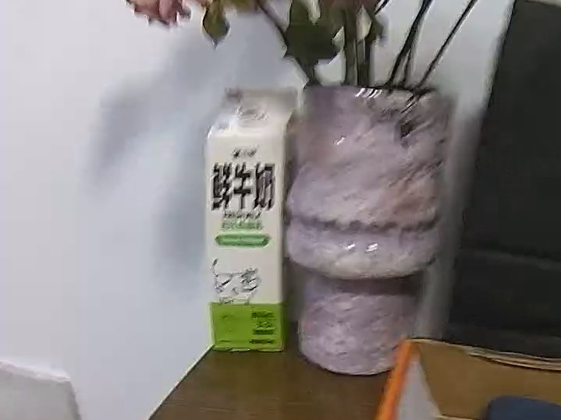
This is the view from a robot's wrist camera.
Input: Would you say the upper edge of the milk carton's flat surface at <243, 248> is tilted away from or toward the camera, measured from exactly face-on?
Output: Toward the camera.
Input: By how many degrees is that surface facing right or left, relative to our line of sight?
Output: 17 degrees left.
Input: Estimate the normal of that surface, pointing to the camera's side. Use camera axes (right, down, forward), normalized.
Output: x=-0.23, y=0.24, z=-0.94
